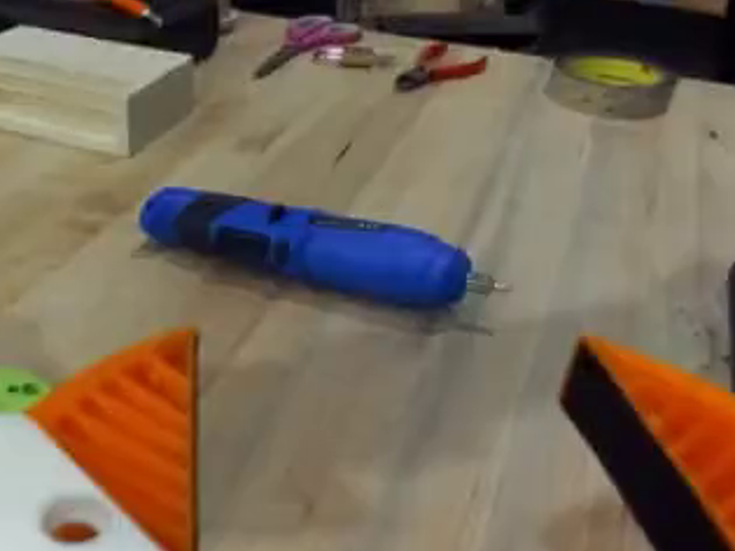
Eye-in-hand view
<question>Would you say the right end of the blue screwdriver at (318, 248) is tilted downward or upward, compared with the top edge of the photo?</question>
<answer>Downward.</answer>
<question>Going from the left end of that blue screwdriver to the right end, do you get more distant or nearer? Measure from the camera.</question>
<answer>Nearer.</answer>
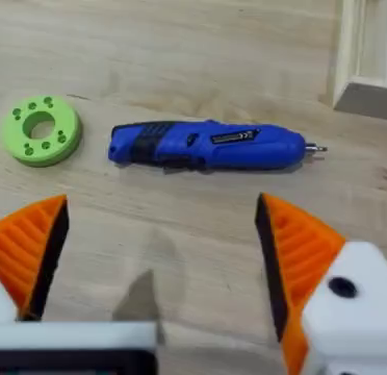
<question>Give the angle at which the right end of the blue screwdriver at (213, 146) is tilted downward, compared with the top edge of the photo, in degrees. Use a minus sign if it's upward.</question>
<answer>2</answer>
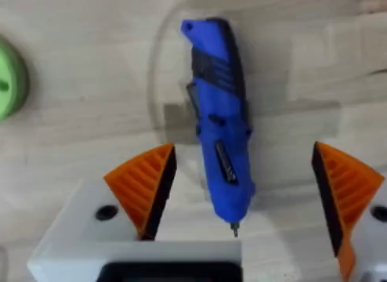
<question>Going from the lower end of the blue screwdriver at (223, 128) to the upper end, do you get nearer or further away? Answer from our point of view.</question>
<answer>Nearer.</answer>
